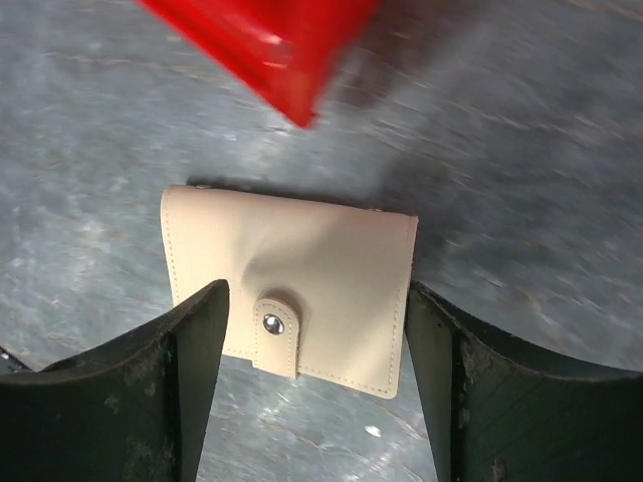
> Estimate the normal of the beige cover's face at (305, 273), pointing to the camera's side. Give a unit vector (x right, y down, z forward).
[-0.31, 0.31, -0.90]
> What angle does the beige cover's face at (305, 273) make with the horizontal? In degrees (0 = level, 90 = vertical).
4°
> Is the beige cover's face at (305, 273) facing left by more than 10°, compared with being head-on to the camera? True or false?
True
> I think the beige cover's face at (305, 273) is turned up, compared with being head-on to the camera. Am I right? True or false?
False
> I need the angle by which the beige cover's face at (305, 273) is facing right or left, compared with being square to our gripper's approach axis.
22° left
